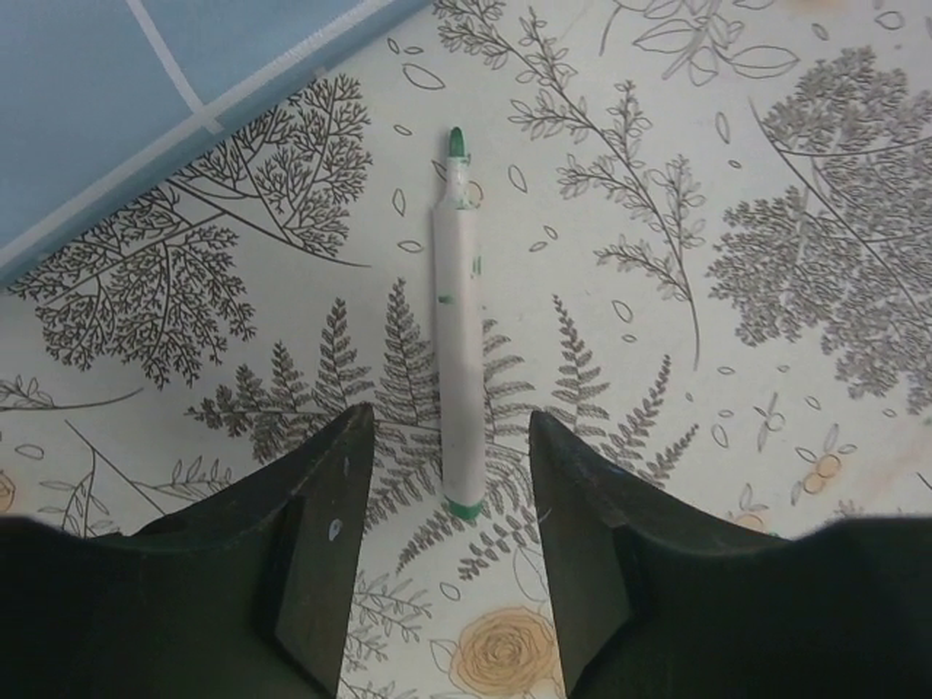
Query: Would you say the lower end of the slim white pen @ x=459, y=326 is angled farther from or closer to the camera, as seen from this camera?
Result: Farther from the camera
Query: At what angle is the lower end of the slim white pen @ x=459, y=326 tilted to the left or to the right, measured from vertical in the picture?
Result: To the right by 2°
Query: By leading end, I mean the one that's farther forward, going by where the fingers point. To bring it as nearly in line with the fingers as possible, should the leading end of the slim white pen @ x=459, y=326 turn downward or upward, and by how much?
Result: Turn it downward by 58°
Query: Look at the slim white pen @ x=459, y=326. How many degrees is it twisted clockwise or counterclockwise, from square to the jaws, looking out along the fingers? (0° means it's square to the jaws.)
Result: Counterclockwise by 2°
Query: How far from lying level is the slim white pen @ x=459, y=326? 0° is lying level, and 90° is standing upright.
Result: 2°
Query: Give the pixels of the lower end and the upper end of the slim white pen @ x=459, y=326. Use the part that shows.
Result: x=465, y=519 and x=452, y=128
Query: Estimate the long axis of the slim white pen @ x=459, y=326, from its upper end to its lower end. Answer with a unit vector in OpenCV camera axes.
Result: [0.03, 0.95, 0.31]
